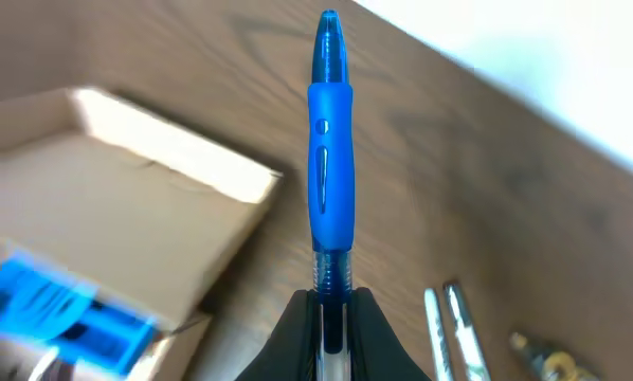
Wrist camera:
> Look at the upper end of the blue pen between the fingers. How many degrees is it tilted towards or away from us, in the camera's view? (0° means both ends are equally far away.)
8° towards
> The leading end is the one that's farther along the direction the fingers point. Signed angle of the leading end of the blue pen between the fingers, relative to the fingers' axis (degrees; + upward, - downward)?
71
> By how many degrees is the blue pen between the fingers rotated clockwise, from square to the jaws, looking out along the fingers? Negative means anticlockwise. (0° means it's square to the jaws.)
-1
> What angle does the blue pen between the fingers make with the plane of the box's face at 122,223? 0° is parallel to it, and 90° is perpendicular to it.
55°
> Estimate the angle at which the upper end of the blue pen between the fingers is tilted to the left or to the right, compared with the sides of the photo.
1° left
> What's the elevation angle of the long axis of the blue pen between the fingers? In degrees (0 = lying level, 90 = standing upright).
19°
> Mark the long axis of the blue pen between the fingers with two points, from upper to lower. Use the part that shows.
330,10 and 334,379
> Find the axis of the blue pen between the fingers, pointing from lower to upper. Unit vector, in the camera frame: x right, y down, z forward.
(-0.02, -1.00, -0.10)
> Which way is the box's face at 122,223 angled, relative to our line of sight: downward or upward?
Up
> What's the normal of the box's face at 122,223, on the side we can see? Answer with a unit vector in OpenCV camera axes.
(0.30, -0.77, -0.57)
